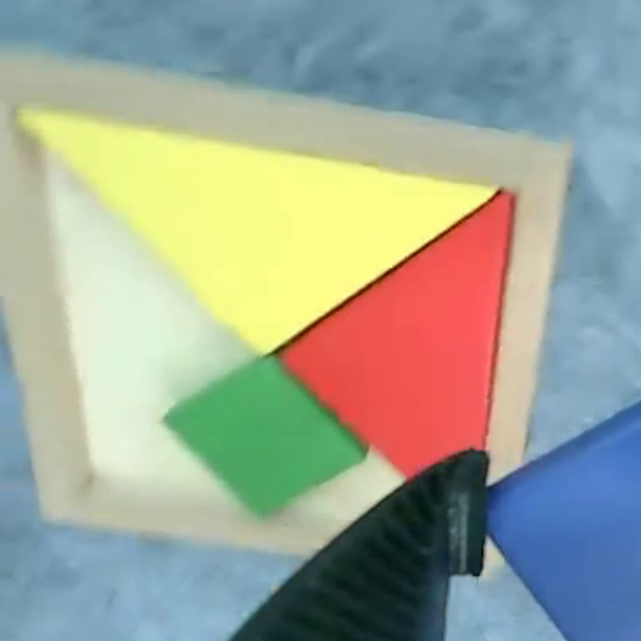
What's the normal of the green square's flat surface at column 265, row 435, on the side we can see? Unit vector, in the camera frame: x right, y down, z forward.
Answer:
(-0.31, 0.44, -0.84)
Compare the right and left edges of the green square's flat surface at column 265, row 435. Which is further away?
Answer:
Left
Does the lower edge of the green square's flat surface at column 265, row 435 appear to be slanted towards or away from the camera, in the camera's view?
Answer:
Away
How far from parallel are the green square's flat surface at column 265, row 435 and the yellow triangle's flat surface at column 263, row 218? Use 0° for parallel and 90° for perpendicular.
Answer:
1°
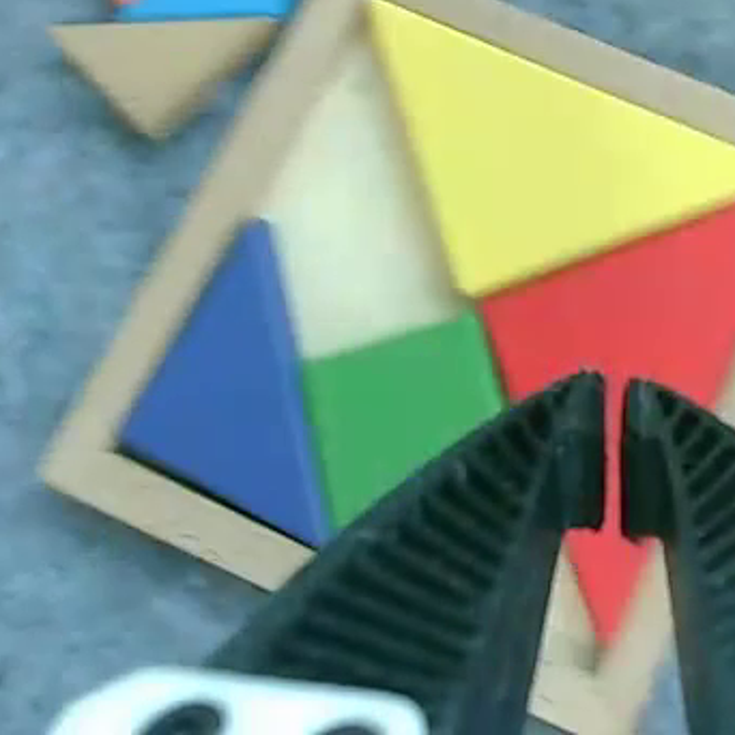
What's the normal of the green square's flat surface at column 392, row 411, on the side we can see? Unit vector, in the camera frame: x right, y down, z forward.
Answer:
(-0.31, -0.09, -0.95)
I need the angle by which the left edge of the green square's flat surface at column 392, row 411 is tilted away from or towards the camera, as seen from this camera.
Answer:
Away by 17°
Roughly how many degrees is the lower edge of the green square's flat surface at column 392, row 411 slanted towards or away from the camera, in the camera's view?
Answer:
Towards by 3°
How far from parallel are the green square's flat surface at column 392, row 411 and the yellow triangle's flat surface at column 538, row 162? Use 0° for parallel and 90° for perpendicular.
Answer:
1°
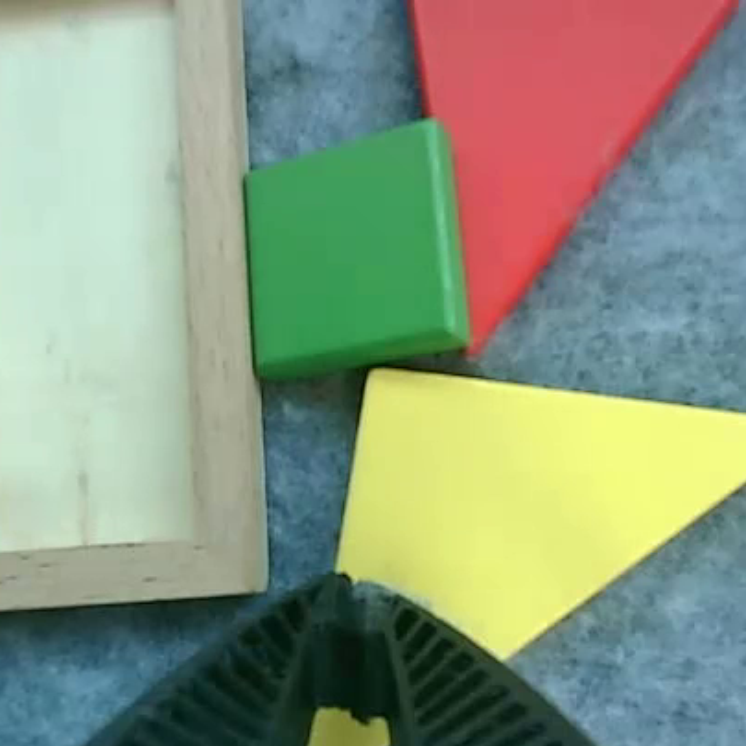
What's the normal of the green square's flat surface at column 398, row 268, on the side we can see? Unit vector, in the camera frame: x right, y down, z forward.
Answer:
(-0.40, -0.18, -0.90)
